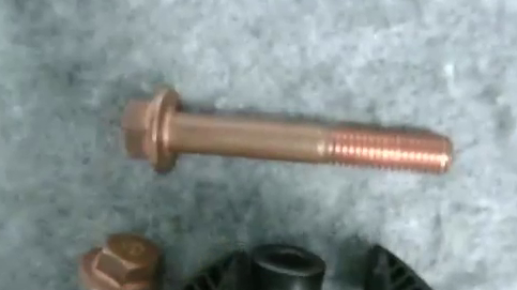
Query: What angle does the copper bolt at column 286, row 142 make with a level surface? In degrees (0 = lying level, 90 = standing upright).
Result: 5°
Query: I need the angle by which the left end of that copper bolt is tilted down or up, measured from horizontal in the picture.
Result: 5° up
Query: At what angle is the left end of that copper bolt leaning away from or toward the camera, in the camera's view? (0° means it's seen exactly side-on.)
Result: 3° away
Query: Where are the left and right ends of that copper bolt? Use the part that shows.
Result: column 122, row 127 and column 451, row 156
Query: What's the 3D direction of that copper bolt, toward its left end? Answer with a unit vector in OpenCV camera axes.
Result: x=-0.99, y=-0.09, z=0.10
